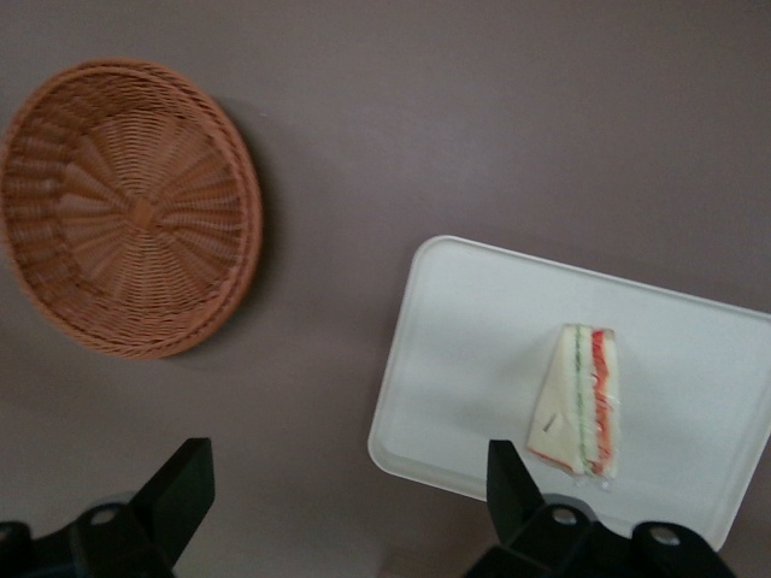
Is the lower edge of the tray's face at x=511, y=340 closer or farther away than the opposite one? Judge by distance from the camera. Farther away.
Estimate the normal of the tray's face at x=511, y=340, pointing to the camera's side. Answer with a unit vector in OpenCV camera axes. (-0.14, 0.13, -0.98)
